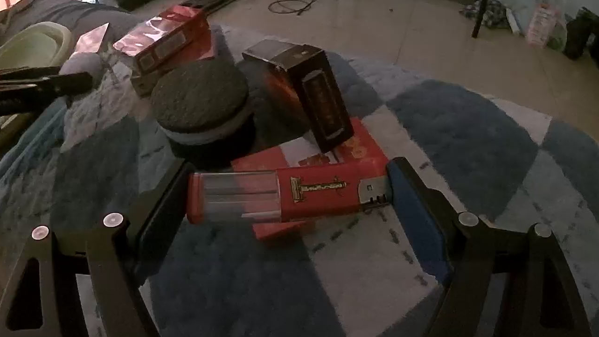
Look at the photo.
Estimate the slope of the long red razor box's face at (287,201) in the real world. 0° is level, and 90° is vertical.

13 deg

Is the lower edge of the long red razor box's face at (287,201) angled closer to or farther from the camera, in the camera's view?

closer

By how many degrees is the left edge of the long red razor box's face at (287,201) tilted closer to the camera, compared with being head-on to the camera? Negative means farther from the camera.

3

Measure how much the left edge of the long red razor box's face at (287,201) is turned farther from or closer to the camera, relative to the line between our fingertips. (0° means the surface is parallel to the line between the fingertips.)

2 deg closer

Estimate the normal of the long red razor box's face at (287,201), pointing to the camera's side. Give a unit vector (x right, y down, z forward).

[0.09, -0.36, -0.93]

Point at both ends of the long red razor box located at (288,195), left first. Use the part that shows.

(186,201) and (389,180)

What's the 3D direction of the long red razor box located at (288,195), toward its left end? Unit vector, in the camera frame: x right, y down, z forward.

[-0.99, 0.11, -0.13]

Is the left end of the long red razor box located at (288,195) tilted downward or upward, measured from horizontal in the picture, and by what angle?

6 deg down

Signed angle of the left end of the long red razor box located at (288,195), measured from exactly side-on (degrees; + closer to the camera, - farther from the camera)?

6

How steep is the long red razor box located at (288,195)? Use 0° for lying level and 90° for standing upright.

6 deg

